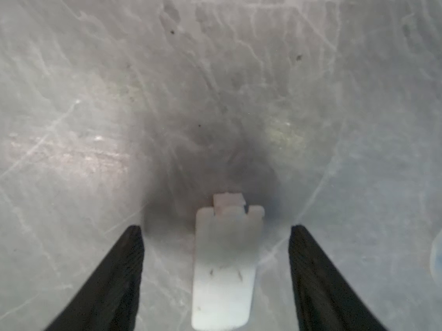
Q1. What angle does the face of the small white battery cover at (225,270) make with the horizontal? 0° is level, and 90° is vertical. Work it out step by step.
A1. Normal (right, down, forward): (0.08, 0.55, -0.83)
Up: (0.09, 0.48, -0.87)
Result: 5 degrees

